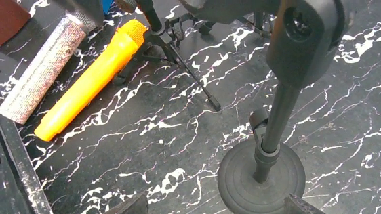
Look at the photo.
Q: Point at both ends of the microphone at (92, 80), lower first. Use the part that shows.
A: (41, 139) and (142, 23)
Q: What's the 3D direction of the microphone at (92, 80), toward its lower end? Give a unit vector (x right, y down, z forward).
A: x=-0.67, y=0.74, z=-0.07
